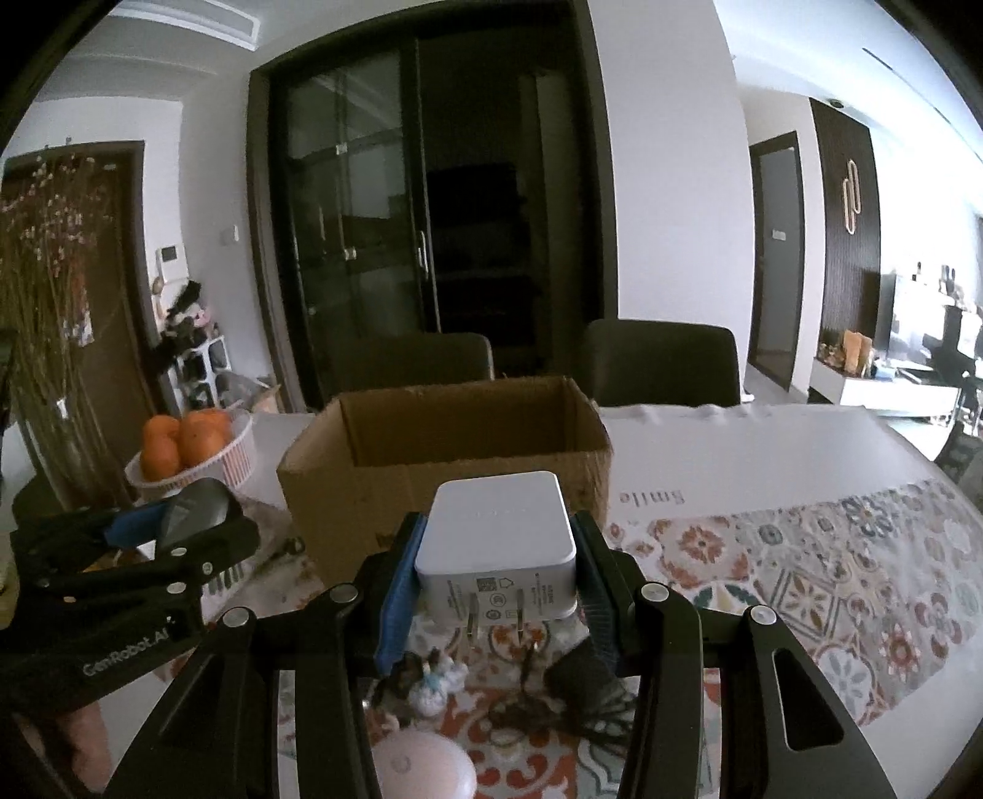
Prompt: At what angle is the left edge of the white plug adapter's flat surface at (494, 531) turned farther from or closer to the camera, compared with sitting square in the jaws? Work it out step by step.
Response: Normal (right, down, forward): [-0.10, -0.93, -0.34]
Line between the fingertips: [1.00, 0.00, -0.01]
Result: 6° farther from the camera

